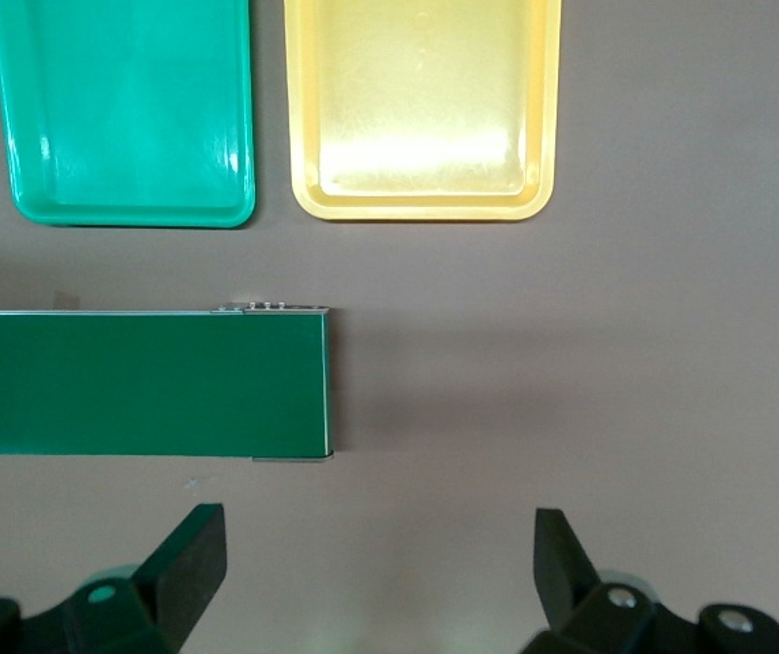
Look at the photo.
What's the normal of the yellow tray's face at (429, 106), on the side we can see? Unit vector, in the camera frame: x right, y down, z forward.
x=-0.05, y=0.19, z=-0.98

